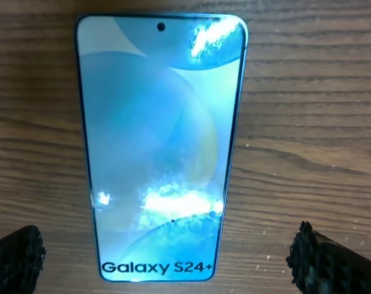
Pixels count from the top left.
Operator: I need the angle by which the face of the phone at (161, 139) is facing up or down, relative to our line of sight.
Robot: 21 degrees down.
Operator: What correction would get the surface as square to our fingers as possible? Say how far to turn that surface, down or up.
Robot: Turn it 3 degrees down.
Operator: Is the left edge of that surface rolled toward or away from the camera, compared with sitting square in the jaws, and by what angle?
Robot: 2 degrees toward the camera.
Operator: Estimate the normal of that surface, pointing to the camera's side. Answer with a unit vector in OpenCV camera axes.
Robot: [0.08, 0.39, -0.92]
